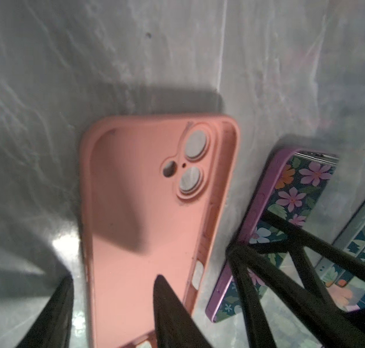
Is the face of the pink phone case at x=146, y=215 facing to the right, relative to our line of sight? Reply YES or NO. YES
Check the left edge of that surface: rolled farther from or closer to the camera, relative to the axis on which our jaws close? closer
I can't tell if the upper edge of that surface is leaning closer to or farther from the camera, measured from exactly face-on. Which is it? closer
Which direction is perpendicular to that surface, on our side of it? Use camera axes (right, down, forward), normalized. (0.64, 0.37, -0.67)
